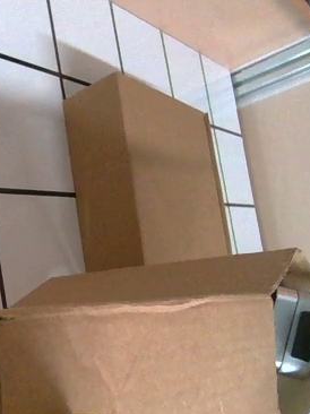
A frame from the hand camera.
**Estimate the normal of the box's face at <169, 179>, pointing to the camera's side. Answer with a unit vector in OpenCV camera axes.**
(0.86, -0.23, -0.46)

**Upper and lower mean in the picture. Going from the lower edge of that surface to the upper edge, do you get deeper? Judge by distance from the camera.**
Yep.

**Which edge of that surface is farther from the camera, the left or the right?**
Right.

